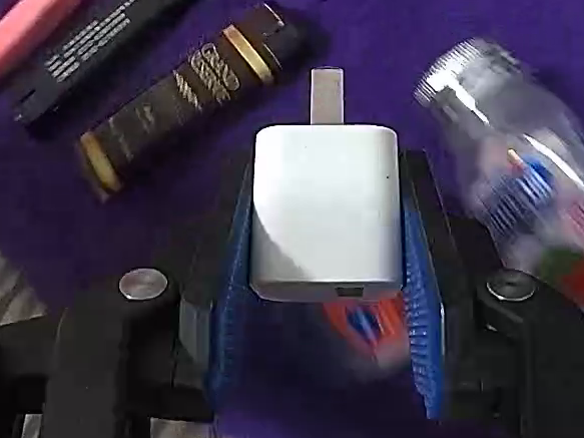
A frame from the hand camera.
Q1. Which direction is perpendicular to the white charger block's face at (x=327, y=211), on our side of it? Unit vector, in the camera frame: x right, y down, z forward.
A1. x=0.04, y=-0.25, z=-0.97

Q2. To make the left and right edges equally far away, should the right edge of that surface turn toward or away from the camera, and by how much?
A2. Turn it 5° toward the camera

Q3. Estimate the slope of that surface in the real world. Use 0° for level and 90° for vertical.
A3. 14°

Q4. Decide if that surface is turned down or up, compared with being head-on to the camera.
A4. Up

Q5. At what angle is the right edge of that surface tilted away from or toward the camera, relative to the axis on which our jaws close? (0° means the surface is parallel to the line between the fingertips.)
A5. 5° away

